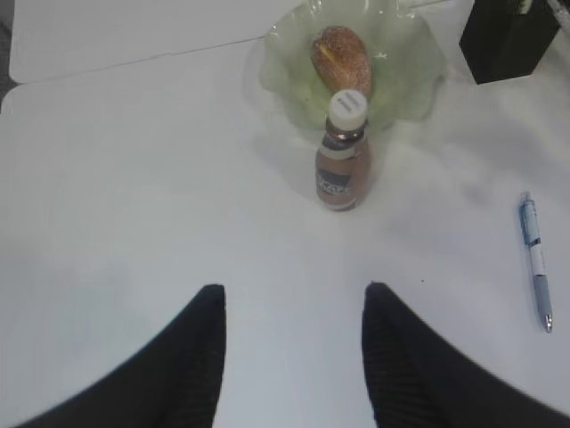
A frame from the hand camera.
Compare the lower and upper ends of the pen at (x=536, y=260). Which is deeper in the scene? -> Upper.
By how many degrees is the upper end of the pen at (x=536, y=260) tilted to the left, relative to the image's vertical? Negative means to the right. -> 10
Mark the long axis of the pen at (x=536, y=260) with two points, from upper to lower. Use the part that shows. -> (x=524, y=193) and (x=549, y=332)
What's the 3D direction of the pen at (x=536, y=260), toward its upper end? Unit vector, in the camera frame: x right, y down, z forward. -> [0.07, -0.92, 0.39]
